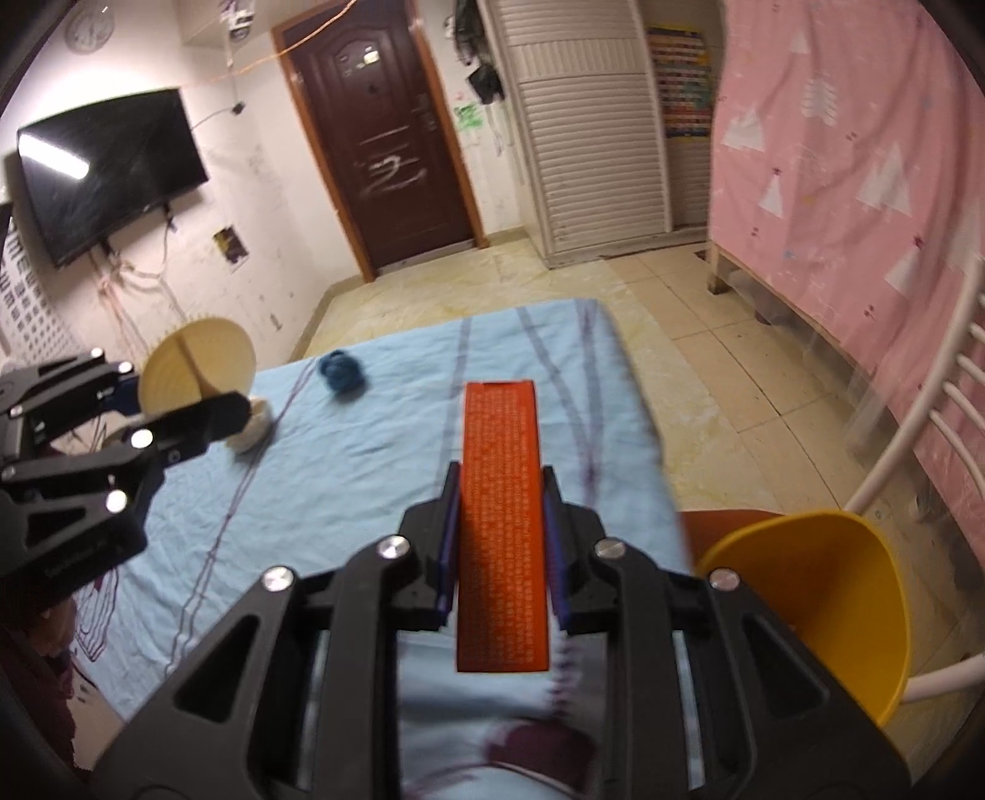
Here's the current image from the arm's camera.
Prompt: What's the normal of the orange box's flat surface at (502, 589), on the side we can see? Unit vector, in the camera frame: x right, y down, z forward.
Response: (-0.03, -0.51, -0.86)

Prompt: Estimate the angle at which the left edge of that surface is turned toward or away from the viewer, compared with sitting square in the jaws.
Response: 1 degree away.

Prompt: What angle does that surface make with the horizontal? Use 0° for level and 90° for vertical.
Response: 20 degrees.

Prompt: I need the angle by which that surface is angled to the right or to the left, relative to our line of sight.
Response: 0 degrees.

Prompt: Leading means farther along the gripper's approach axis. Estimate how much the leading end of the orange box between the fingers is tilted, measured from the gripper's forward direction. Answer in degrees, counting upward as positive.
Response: 40

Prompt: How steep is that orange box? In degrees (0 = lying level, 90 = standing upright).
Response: 13 degrees.

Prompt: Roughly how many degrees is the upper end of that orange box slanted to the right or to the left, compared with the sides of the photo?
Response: 1 degree left.

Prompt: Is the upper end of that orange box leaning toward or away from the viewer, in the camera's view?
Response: Away.

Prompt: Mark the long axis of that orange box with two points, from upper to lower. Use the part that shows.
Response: (499, 380) and (505, 673)

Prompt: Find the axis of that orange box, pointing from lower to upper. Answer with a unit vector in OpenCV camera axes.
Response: (-0.01, -0.84, 0.54)

